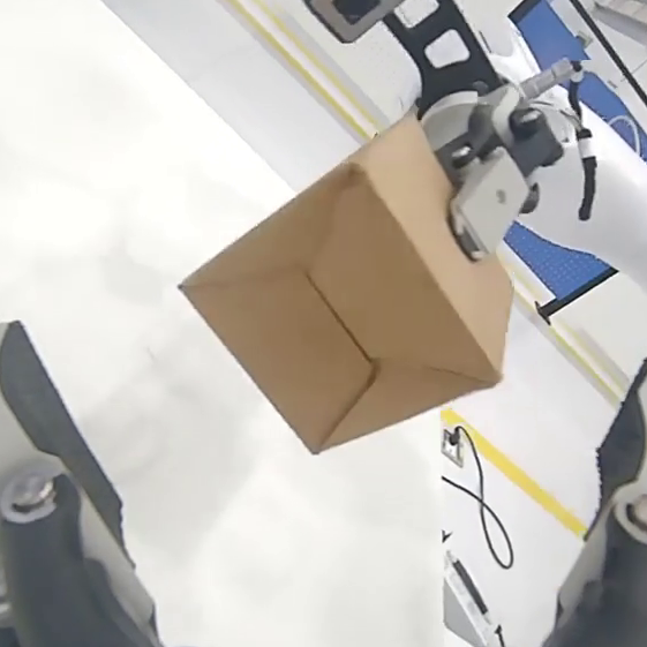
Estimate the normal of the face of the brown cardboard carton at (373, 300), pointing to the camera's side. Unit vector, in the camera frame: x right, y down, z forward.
[-0.44, 0.54, -0.72]
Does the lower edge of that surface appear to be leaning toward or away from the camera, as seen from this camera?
away
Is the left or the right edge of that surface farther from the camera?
left
